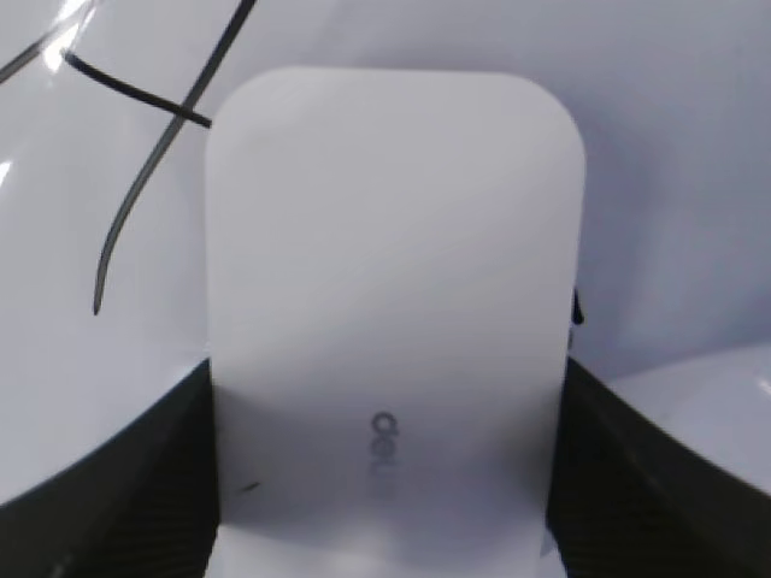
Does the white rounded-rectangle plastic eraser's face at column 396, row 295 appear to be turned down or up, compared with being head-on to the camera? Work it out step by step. Normal (right, down, forward): (-0.01, 0.21, -0.98)
Result: down
